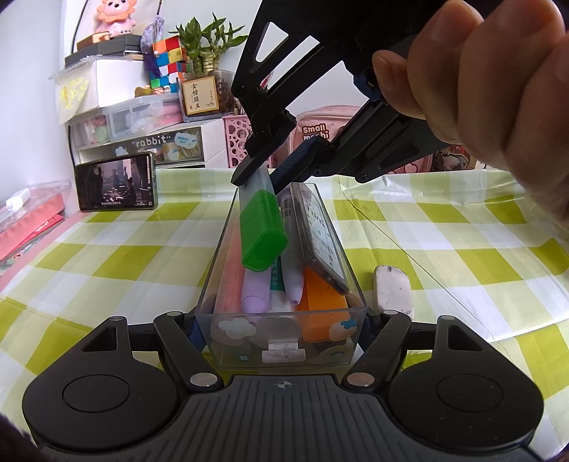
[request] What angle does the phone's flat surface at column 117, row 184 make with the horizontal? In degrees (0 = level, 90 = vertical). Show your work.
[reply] Normal (right, down, forward): x=-0.10, y=0.27, z=-0.96
Up: x=-0.03, y=-0.88, z=-0.48
Result: 77°
